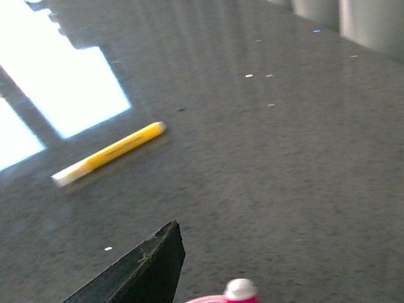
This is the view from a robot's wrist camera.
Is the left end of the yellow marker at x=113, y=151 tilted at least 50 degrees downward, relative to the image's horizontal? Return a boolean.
False
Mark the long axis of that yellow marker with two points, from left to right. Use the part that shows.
x=54, y=182 and x=165, y=124
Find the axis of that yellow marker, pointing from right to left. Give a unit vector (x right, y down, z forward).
x=-0.84, y=0.50, z=-0.20
